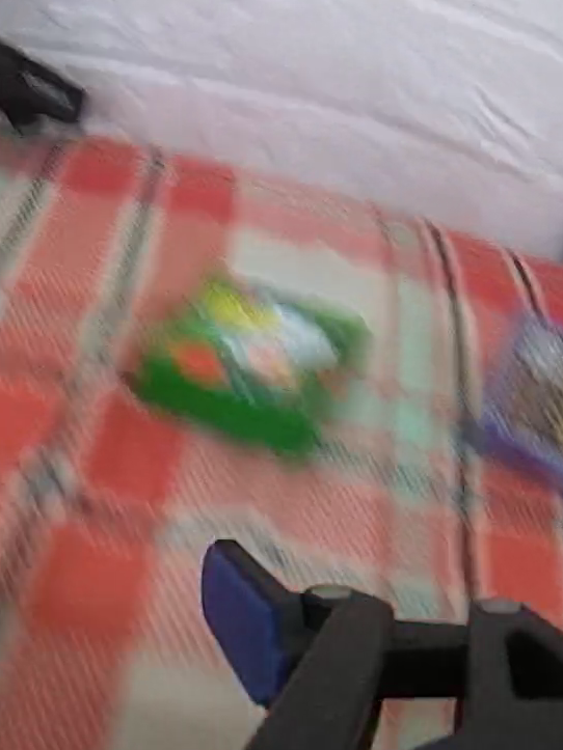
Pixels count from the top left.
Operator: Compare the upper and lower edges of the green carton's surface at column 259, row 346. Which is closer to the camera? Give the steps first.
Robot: Normal (right, down, forward): (0.18, -0.75, -0.64)
Result: Lower
